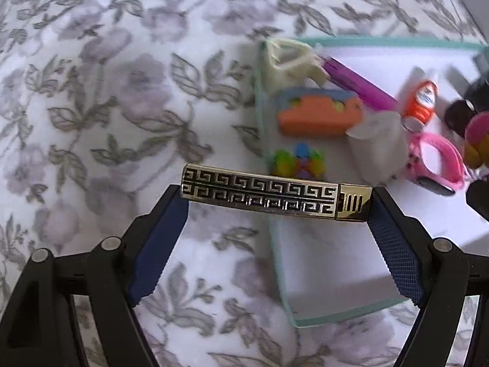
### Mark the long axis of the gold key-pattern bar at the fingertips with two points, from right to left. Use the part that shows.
(369, 205) and (180, 179)

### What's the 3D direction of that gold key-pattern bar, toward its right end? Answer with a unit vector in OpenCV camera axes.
x=0.99, y=0.16, z=-0.03

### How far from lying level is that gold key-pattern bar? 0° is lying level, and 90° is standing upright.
2°

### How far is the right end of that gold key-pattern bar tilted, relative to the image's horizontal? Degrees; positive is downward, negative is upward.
8

